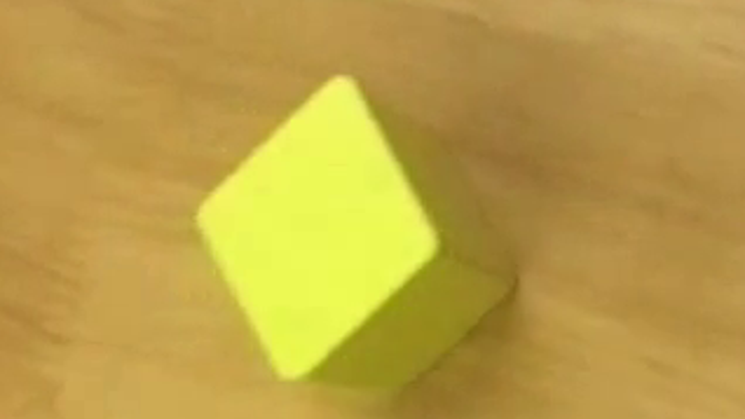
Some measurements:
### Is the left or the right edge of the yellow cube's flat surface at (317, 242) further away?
left

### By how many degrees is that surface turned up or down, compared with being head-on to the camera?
9° up

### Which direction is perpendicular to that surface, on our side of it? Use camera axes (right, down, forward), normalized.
x=-0.38, y=-0.17, z=-0.91

